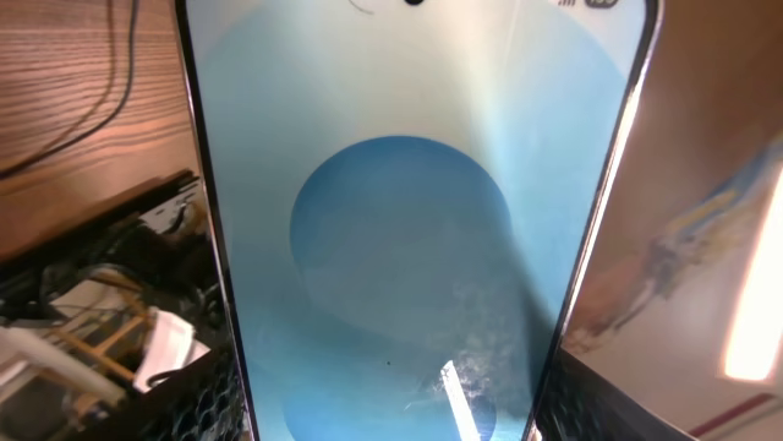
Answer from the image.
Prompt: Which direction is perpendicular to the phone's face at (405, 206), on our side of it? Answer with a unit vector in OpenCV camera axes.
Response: [-0.02, 0.42, -0.91]

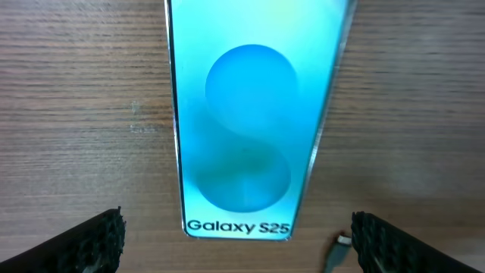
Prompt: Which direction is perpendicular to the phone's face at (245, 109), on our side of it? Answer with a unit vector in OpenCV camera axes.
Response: [0.04, 0.50, -0.87]

